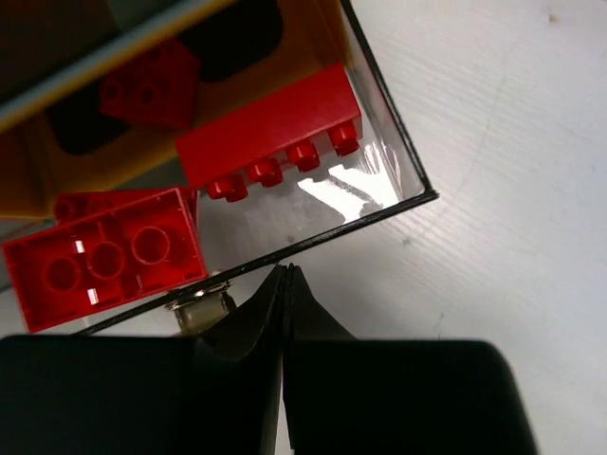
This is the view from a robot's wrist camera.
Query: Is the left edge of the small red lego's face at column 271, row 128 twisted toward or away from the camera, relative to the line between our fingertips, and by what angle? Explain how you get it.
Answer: Normal (right, down, forward): (-0.20, -0.01, -0.98)
Line between the fingertips: (1.00, 0.01, 0.00)
Result: 11° away from the camera
